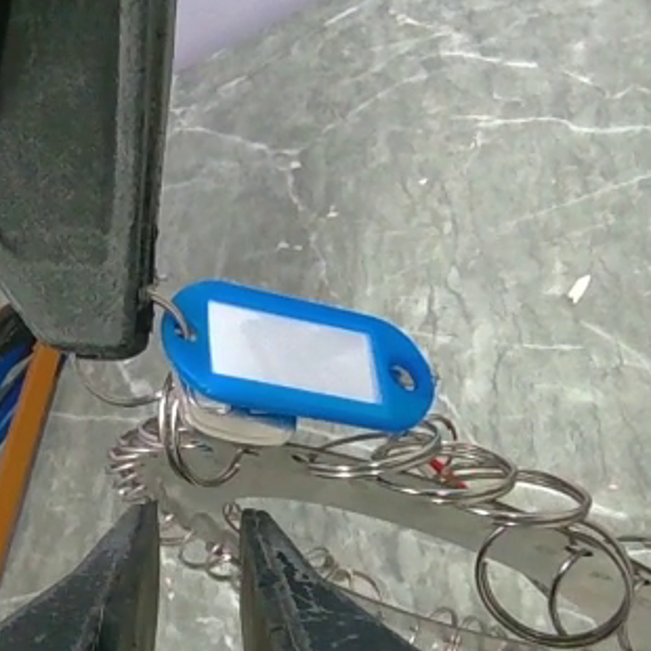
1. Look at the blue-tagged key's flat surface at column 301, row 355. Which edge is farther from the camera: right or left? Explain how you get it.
Normal (right, down, forward): x=0.43, y=-0.51, z=-0.74
Result: Right
